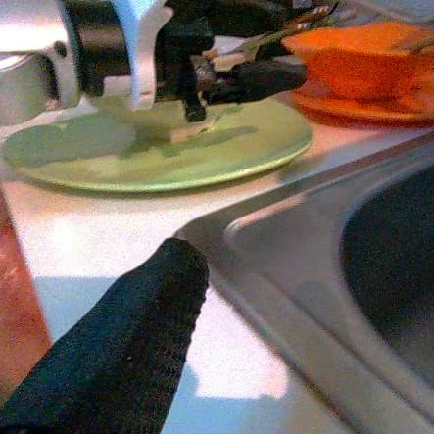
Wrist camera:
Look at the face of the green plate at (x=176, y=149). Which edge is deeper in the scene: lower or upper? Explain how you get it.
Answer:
Normal (right, down, forward): [-0.15, -0.84, -0.53]
Result: the upper edge
